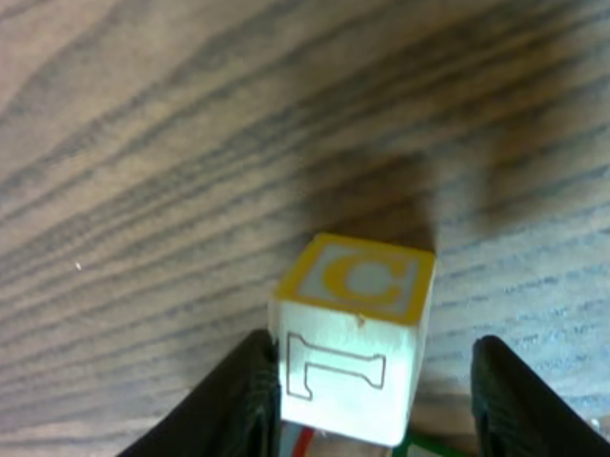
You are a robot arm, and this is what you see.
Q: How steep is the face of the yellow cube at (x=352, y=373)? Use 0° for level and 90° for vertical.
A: 11°
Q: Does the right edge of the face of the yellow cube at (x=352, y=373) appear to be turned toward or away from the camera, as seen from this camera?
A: toward the camera
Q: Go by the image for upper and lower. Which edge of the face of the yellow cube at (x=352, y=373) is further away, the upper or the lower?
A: the lower edge
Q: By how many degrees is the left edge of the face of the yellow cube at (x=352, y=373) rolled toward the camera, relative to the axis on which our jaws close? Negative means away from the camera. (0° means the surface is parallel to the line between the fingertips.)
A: -8
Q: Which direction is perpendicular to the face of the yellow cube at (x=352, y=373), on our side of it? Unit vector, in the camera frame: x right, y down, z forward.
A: x=-0.30, y=0.24, z=-0.92
